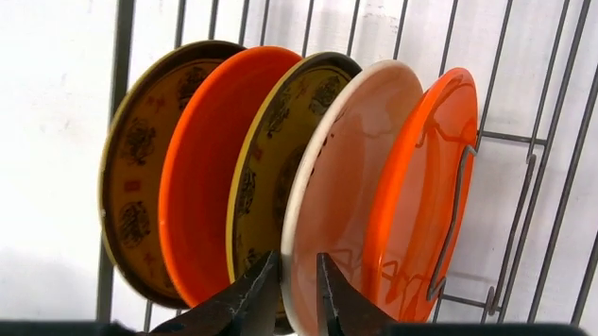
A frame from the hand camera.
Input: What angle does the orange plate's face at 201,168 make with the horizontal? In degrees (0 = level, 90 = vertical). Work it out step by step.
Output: Normal (right, down, forward): [0.84, 0.14, -0.53]
Up: [-0.25, 0.00, -0.97]
Result: 73°.
